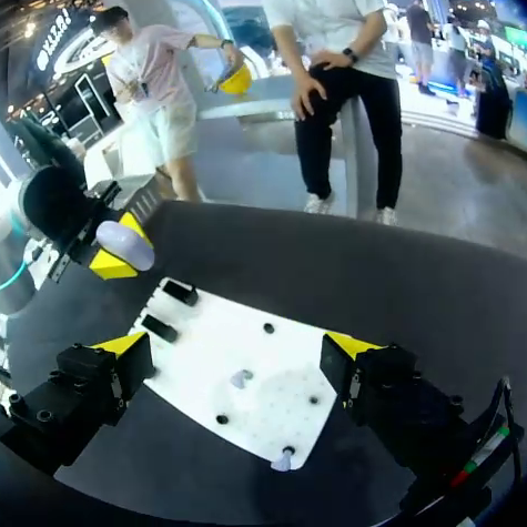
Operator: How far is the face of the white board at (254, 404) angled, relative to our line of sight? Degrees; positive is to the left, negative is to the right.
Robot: 16
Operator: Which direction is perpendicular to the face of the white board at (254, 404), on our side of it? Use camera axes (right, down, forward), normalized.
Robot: (-0.25, -0.57, -0.78)
